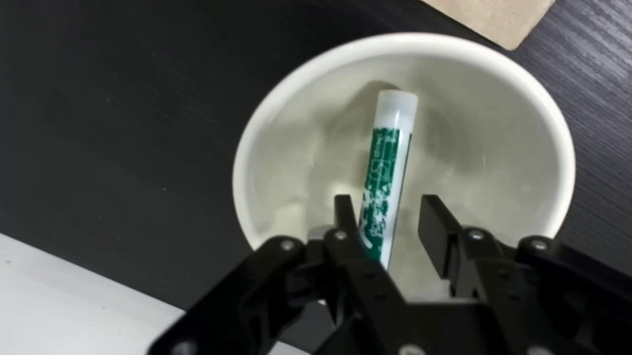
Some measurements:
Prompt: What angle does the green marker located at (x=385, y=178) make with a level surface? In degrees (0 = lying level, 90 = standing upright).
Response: 24°

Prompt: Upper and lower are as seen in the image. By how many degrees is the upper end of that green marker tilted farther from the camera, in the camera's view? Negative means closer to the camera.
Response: -6

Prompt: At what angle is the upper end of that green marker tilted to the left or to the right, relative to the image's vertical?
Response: right by 9°

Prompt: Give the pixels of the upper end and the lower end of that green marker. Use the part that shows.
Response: (x=399, y=90) and (x=371, y=265)

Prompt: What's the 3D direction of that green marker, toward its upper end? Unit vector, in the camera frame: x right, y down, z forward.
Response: [0.13, -0.98, -0.12]

